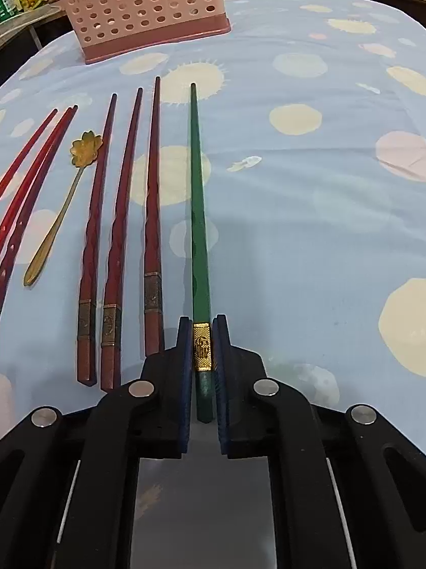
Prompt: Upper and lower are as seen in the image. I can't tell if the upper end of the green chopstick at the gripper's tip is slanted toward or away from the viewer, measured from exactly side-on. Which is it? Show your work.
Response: Ends: upper (192,83); lower (207,422)
Axis, lower to upper (right, down, forward): (-0.06, -0.87, 0.49)
Result: Away from the viewer.

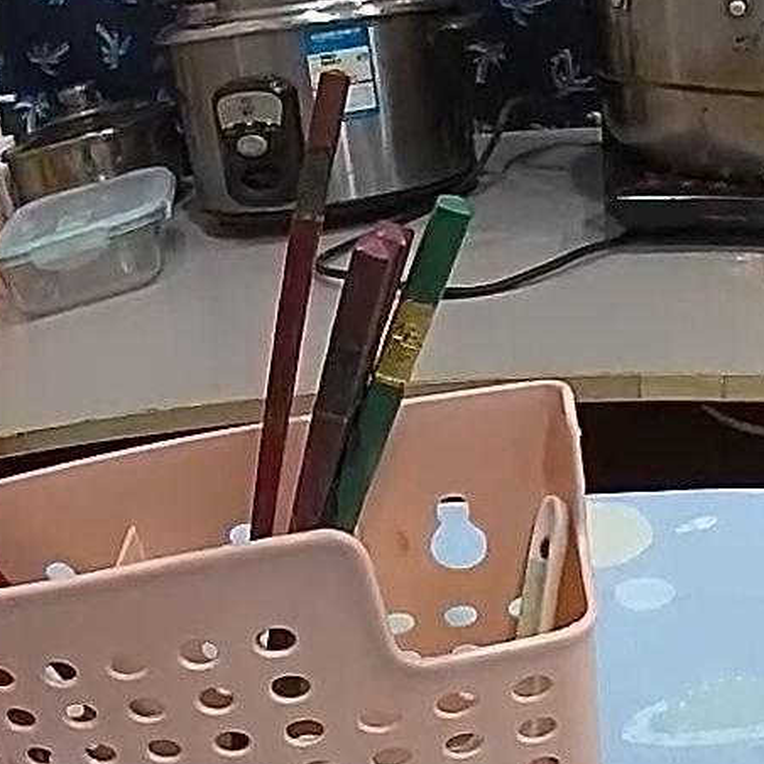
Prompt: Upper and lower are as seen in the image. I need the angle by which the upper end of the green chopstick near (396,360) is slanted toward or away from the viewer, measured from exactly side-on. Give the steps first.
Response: Ends: upper (459,196); lower (336,527)
Axis, lower to upper (right, down, forward): (0.29, -0.83, -0.47)
Result: 28° toward the viewer.

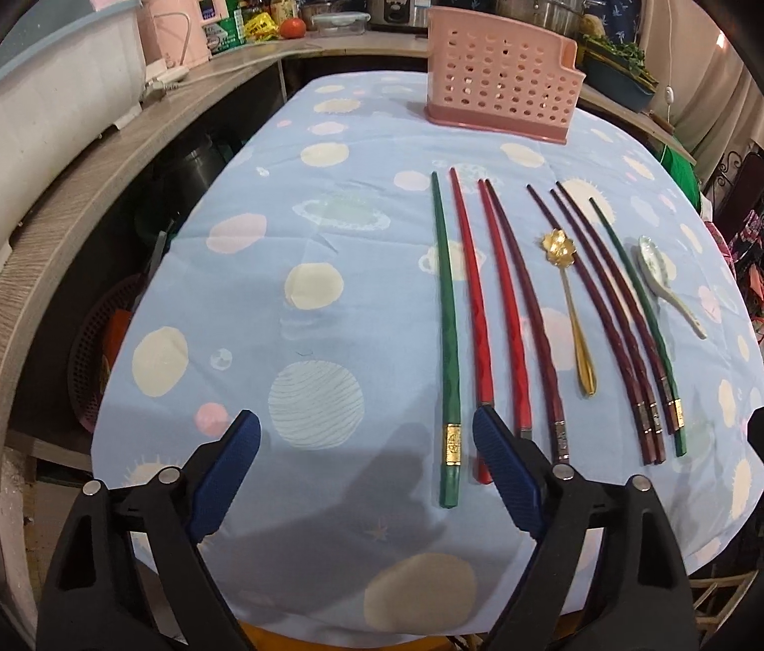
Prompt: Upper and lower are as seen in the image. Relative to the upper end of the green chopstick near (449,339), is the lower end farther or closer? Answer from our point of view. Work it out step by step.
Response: Ends: lower (448,508); upper (433,172)
Axis, upper to lower (right, down, forward): (-0.06, 0.87, -0.49)
Result: Closer.

